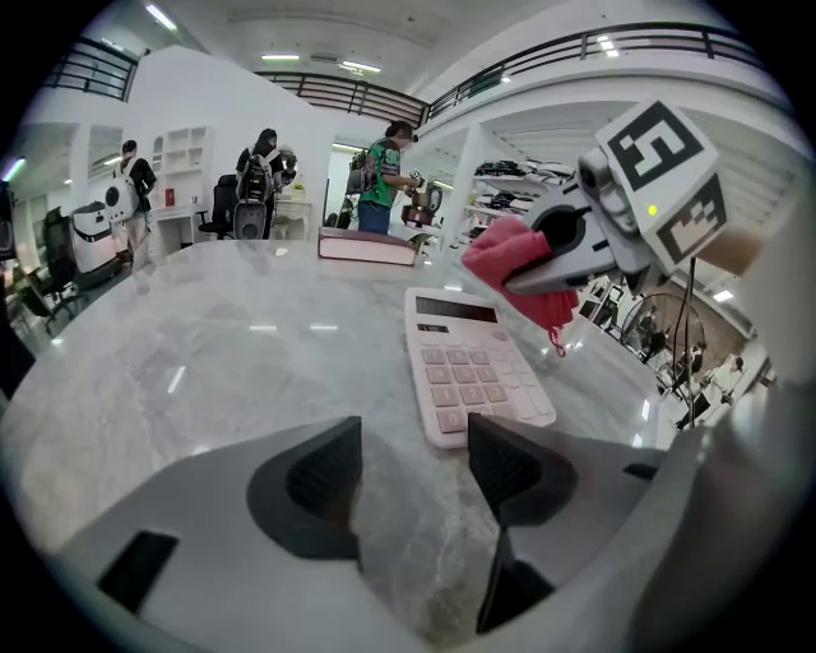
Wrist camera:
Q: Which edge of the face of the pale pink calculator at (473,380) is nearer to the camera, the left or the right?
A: The left edge
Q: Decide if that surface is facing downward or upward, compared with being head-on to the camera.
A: Upward
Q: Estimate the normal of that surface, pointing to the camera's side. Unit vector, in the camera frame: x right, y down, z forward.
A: [0.21, -0.74, -0.64]
